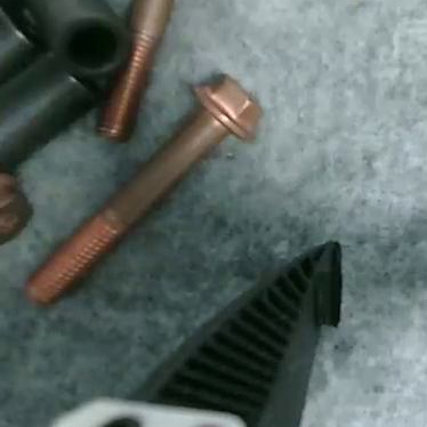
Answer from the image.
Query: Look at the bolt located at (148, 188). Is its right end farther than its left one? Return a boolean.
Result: False
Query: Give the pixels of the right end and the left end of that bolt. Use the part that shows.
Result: (245, 92) and (33, 301)
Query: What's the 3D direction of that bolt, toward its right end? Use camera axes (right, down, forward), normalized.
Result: (0.67, -0.71, -0.21)
